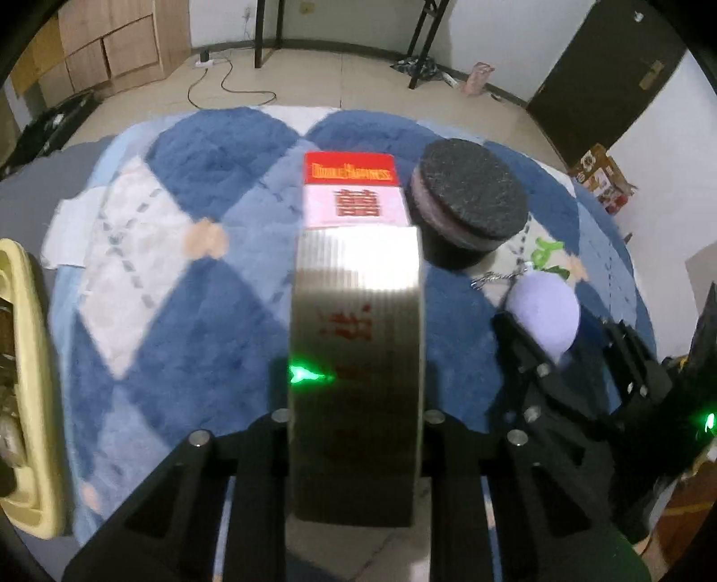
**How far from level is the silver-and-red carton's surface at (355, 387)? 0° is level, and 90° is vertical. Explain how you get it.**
Normal (right, down, forward): x=-0.04, y=-0.21, z=-0.98
Up: x=0.17, y=-0.30, z=-0.94
Result: 13 degrees.

